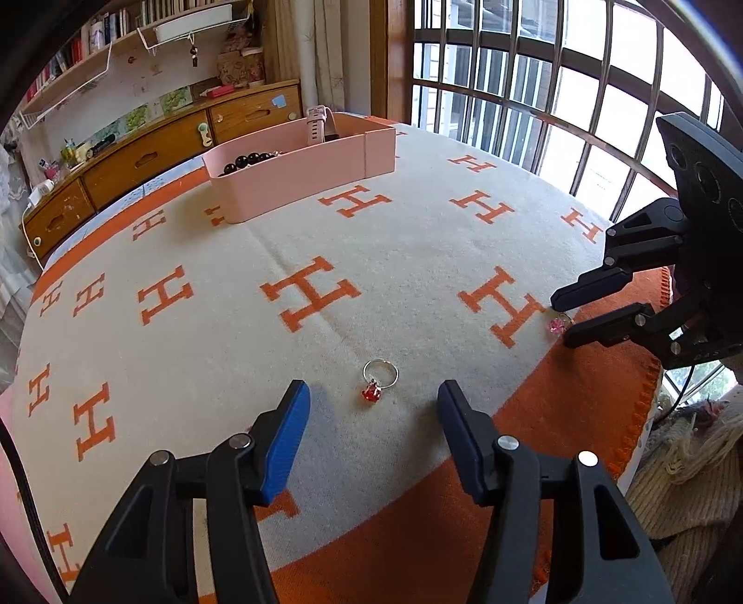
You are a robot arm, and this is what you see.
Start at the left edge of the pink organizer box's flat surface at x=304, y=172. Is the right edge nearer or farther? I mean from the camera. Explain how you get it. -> Normal (right, down, forward): [0.55, 0.63, -0.55]
Result: Farther
